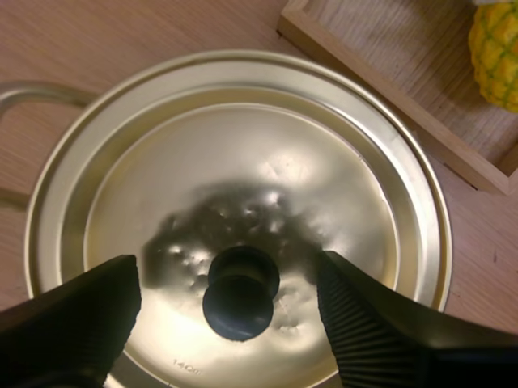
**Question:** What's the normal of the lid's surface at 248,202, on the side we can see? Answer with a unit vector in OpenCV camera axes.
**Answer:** x=0.02, y=0.14, z=-0.99

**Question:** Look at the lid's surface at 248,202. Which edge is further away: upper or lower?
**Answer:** The lower edge.

